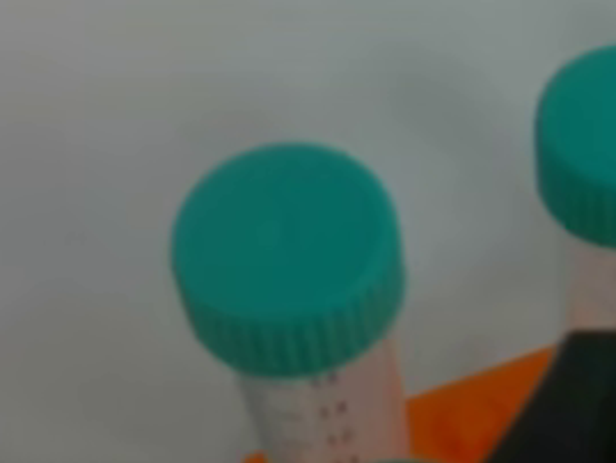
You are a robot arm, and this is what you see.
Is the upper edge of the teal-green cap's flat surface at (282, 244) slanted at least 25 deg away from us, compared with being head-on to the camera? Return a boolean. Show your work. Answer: Normal (right, down, forward): [-0.10, -0.57, -0.82]
Result: true
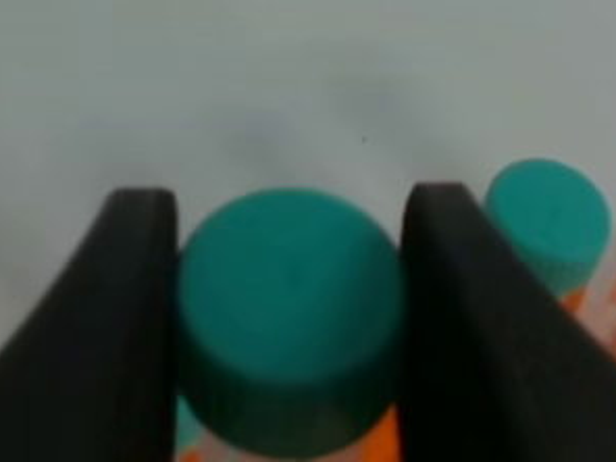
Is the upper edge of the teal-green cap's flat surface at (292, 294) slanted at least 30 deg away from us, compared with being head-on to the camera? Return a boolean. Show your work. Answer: Normal (right, down, forward): [0.05, -0.67, -0.74]
Result: true
